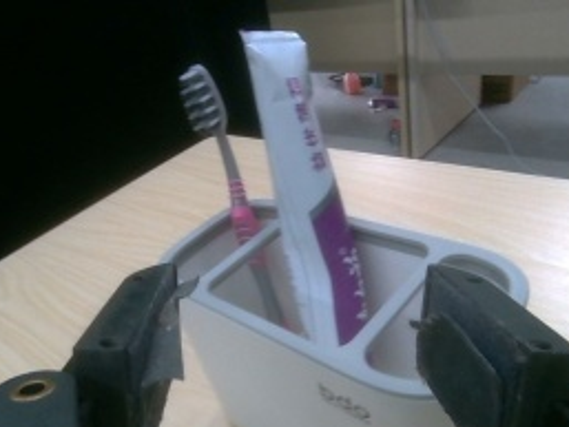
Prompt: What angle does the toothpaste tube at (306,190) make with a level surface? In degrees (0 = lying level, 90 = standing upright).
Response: 77 degrees

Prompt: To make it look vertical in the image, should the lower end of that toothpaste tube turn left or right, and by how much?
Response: turn it left by 13 degrees

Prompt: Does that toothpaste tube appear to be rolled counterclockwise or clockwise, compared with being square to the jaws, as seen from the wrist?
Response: counterclockwise

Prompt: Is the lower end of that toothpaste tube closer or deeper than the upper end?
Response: deeper

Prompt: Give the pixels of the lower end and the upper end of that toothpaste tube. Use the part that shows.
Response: (341,344) and (266,24)

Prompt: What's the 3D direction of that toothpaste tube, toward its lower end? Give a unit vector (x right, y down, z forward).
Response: [0.24, 0.92, 0.30]

